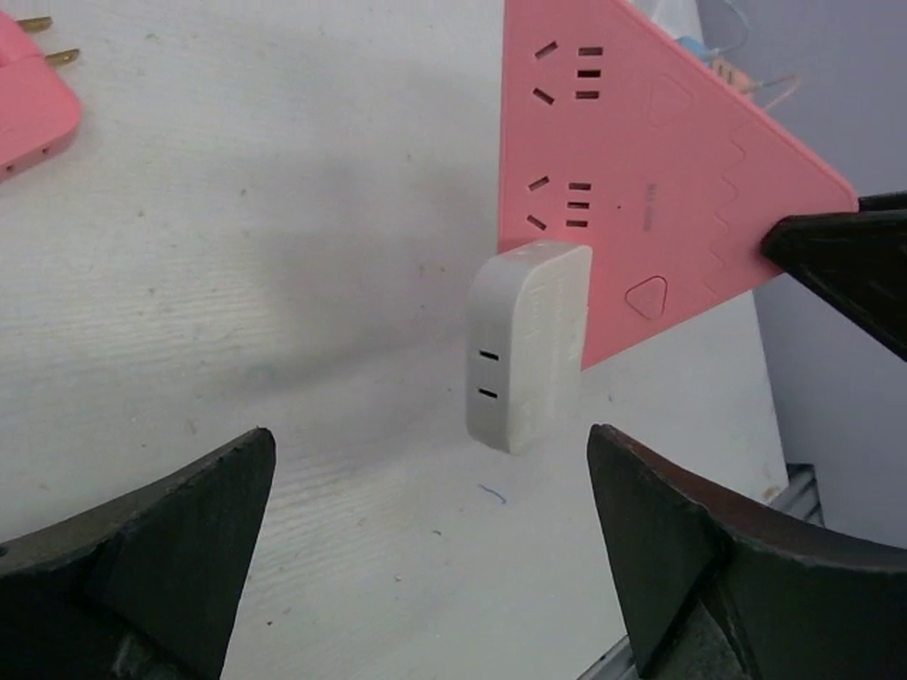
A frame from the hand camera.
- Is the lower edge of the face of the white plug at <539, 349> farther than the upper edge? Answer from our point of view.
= yes
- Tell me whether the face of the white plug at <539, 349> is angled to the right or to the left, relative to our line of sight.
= right
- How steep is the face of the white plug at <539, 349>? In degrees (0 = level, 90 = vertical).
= 22 deg
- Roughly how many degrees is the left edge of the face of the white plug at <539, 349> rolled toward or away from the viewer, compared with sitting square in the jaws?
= toward by 49 deg
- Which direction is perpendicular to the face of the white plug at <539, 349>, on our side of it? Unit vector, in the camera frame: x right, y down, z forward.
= x=0.76, y=0.20, z=-0.62
